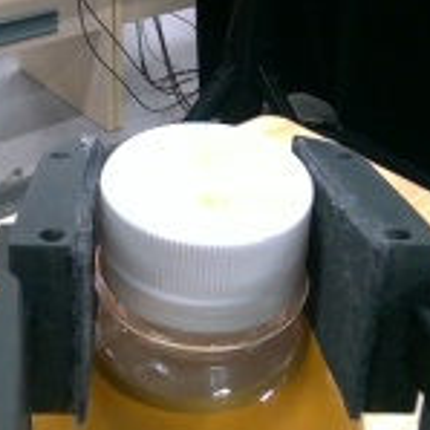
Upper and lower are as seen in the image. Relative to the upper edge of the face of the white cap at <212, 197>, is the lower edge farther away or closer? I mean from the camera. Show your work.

Normal (right, down, forward): [0.09, -0.79, -0.61]
Result: closer

